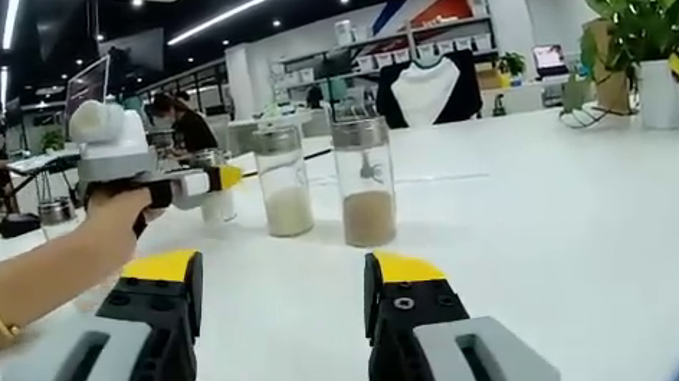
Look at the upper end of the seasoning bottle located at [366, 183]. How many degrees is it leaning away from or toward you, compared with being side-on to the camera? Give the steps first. Ends: upper [358, 119]; lower [371, 246]
Axis, lower to upper (right, down, forward): [-0.12, -0.95, -0.29]
Result: 17 degrees toward me
